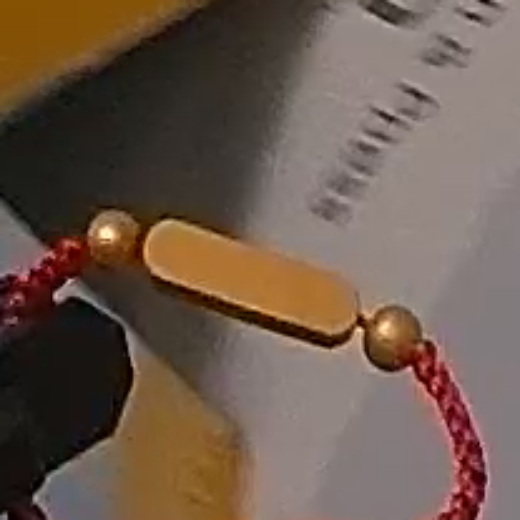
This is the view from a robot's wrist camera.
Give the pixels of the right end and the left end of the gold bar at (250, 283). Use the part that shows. (360, 324) and (141, 239)
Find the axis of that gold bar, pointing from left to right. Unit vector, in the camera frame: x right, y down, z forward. (0.91, 0.30, -0.28)
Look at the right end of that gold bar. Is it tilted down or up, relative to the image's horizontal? Down.
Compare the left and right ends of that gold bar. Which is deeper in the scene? Left.
